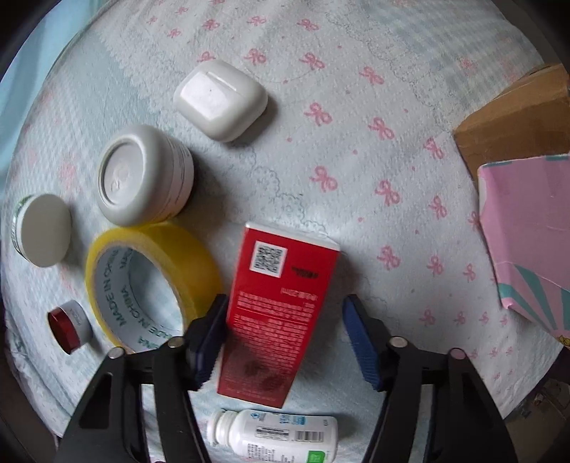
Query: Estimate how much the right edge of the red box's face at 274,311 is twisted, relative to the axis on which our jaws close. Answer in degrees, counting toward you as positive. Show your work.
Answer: Normal (right, down, forward): (-0.03, 0.12, -0.99)
Line between the fingertips: (1.00, 0.00, 0.00)
Result: 2
